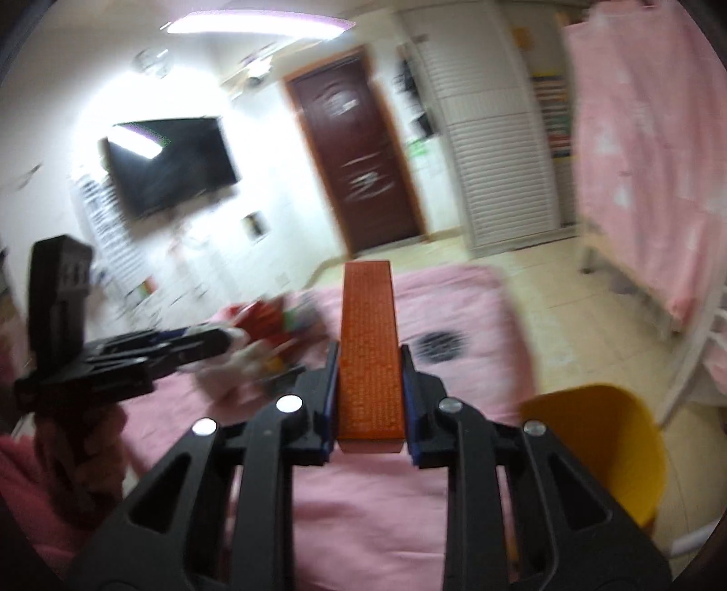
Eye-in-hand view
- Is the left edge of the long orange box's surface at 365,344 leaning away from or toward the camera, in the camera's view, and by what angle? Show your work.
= Normal (right, down, forward): (-0.05, -0.66, -0.75)
Result: 3° away from the camera.
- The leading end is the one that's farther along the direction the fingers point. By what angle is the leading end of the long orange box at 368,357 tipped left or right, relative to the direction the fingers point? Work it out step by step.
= Ends: upper 366,260; lower 371,453
Axis, lower to upper (right, down, forward): (-0.01, -0.74, 0.67)
Fingers: (0.01, -0.29, 0.96)
Result: 1° left.
